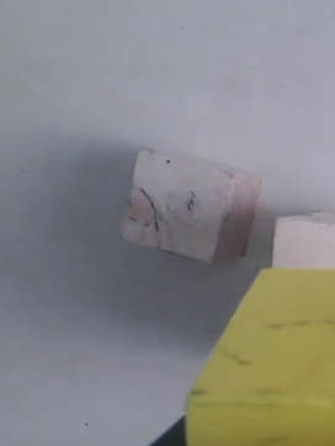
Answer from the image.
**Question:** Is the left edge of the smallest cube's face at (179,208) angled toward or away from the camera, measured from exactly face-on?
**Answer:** away from the camera

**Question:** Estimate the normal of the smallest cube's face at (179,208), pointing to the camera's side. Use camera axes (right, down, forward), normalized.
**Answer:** [-0.45, 0.04, -0.89]

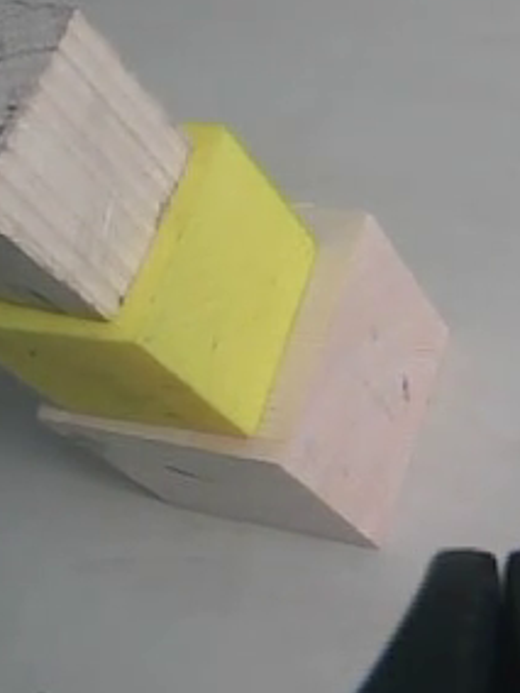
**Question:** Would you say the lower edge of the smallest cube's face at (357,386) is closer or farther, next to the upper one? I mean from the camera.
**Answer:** farther

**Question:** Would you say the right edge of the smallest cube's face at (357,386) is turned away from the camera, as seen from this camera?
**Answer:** yes

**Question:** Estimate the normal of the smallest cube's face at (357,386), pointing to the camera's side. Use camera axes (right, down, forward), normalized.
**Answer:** [0.85, 0.16, -0.51]

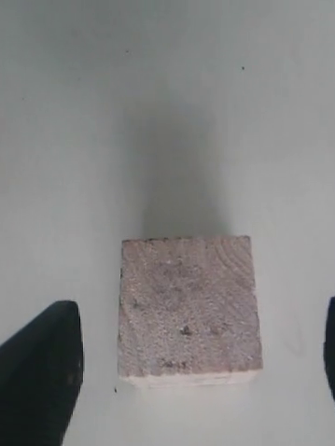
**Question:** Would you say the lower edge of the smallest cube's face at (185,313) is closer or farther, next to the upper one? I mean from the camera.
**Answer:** closer

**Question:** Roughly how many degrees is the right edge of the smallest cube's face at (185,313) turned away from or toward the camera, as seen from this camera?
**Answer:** toward the camera by 2°

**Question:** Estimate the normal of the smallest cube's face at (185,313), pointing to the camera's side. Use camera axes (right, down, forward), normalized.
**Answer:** [-0.06, -0.41, -0.91]

